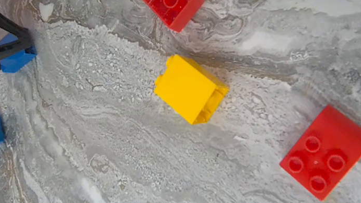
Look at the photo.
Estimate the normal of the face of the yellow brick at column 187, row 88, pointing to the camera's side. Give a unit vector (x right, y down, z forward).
x=-0.41, y=-0.03, z=-0.91

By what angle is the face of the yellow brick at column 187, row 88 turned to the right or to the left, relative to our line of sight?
23 deg left

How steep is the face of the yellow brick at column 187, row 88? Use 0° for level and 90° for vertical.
1 deg

